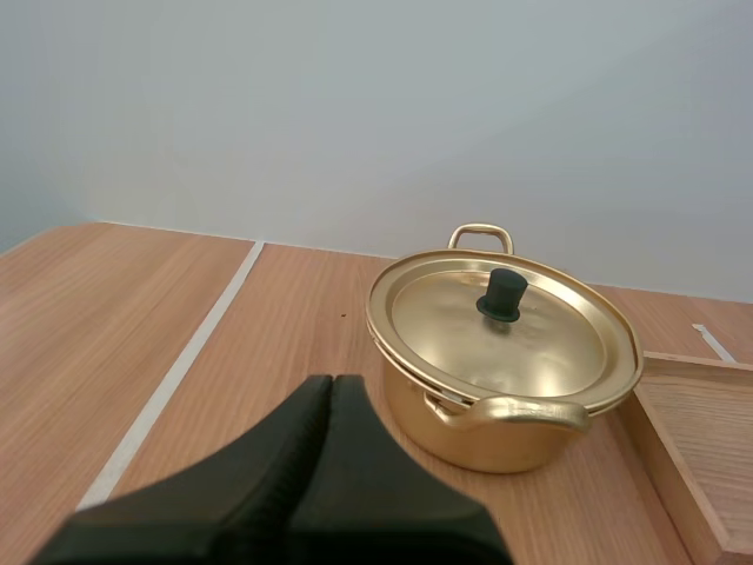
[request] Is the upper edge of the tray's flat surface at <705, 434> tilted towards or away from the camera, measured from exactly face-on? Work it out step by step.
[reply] Normal (right, down, forward): x=0.09, y=-0.86, z=-0.51
Result: away
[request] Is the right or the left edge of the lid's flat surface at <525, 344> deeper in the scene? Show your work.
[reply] Normal (right, down, forward): x=0.12, y=-0.86, z=-0.50
Result: right
